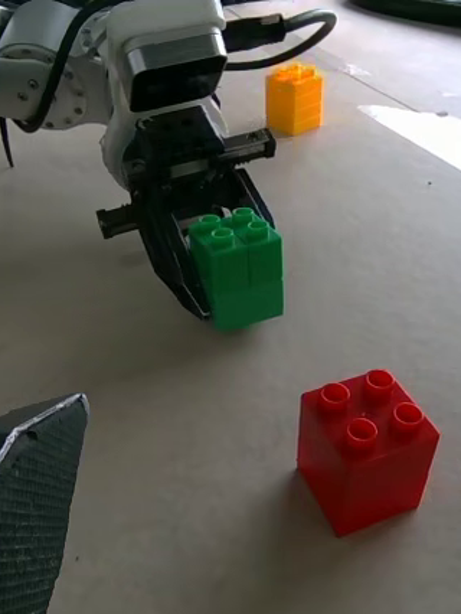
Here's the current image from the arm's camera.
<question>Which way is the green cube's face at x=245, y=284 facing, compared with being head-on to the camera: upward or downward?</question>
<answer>Down</answer>
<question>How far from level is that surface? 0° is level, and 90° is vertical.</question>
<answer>83 deg</answer>
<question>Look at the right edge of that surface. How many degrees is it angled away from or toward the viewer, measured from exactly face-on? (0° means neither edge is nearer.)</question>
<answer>Away by 16 deg</answer>
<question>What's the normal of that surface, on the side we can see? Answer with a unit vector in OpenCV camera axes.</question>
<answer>(0.23, 0.50, -0.83)</answer>
